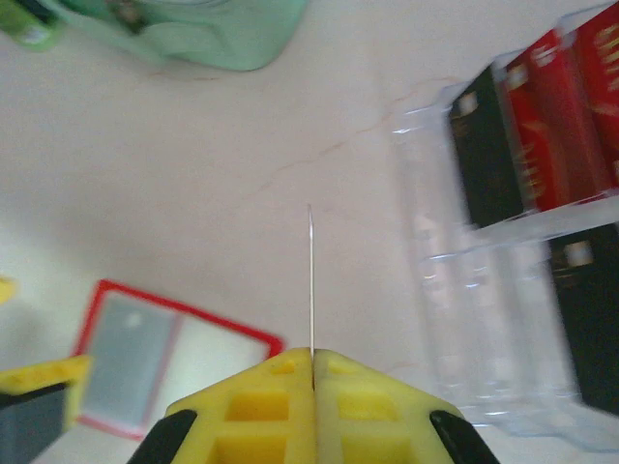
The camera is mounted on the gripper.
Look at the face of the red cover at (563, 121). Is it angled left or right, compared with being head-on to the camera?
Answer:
left
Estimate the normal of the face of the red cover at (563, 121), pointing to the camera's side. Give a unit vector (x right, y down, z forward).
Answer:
[-0.93, 0.11, -0.34]
